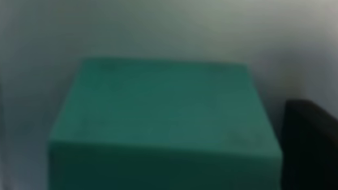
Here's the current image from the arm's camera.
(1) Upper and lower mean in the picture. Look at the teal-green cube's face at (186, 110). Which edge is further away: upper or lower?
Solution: Upper.
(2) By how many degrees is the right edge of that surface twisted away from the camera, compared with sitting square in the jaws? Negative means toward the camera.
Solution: 1
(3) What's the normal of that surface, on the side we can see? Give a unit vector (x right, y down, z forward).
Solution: [0.06, -0.85, -0.53]
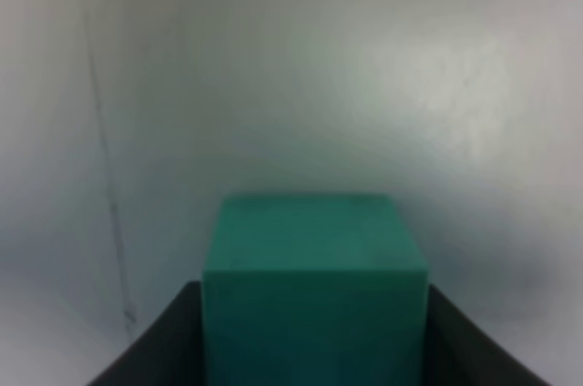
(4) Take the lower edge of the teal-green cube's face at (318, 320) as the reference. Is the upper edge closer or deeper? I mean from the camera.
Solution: Closer.
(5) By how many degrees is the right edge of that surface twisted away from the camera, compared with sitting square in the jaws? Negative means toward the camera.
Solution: 4
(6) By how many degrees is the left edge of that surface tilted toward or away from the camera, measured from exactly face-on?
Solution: Toward by 7°.
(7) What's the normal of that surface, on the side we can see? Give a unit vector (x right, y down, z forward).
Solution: [0.07, 0.22, -0.97]
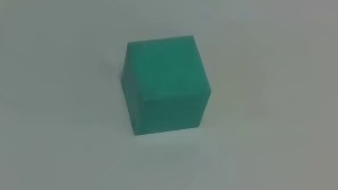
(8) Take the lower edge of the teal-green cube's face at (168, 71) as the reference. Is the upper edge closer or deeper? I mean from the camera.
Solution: Deeper.
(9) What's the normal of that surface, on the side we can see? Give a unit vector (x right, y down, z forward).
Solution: [0.10, -0.52, -0.85]
